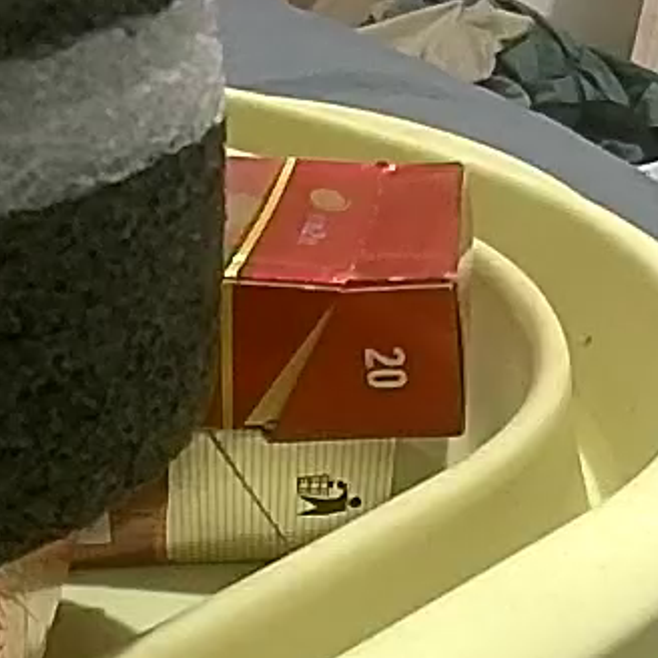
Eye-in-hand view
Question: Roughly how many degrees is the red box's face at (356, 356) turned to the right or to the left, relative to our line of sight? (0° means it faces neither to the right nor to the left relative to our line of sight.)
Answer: 0°.

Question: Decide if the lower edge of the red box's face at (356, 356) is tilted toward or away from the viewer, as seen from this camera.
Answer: Away from the viewer.

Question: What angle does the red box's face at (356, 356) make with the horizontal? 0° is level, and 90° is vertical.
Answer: 86°.

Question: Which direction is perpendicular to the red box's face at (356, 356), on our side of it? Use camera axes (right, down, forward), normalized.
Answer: x=-0.02, y=0.36, z=-0.93

